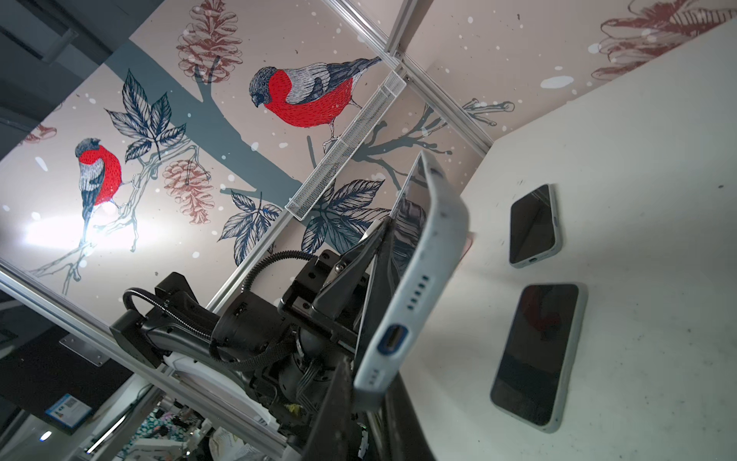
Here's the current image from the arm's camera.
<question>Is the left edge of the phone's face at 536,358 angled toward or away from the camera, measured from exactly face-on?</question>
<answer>Away</answer>
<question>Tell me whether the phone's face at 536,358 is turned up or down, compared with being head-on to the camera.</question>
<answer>Up</answer>
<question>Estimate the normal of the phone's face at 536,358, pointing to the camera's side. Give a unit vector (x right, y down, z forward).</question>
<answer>[-0.78, -0.60, -0.18]</answer>
